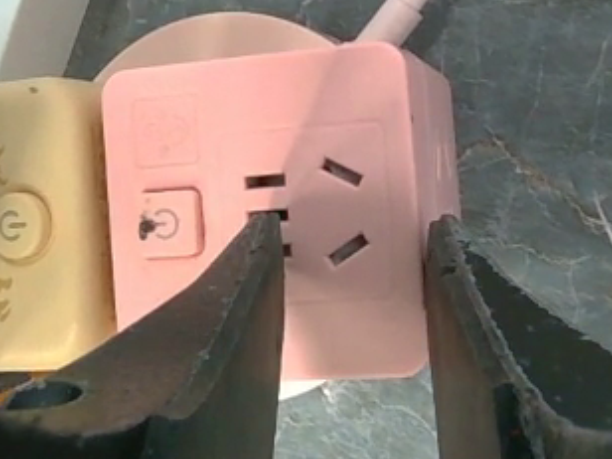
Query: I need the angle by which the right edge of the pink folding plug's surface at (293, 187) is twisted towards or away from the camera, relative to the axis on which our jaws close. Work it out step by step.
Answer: Normal (right, down, forward): [-0.21, 0.05, -0.98]
Line between the fingertips: [1.00, 0.00, -0.07]
Result: towards the camera by 8 degrees
